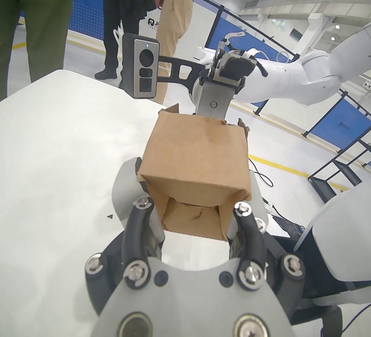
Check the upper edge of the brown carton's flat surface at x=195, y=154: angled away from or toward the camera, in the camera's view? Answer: away
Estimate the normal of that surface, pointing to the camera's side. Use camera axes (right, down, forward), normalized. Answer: [-0.02, -0.53, -0.85]
